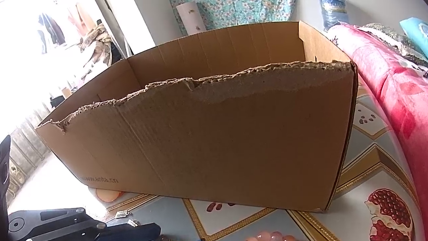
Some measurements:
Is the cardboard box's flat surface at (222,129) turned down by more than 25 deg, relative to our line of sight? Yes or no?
yes
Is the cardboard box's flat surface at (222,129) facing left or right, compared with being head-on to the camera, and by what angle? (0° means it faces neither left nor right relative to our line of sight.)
17 deg left
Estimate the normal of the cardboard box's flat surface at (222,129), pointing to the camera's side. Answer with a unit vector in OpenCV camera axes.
x=-0.26, y=0.57, z=-0.78
